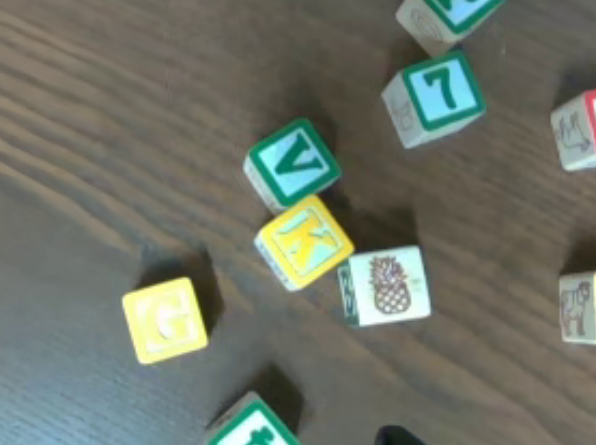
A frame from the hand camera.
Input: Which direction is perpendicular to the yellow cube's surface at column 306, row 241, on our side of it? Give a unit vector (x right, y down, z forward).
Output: x=0.12, y=-0.10, z=-0.99
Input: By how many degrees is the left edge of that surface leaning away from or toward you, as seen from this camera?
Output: 8° toward
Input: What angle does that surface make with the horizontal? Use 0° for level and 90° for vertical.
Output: 2°
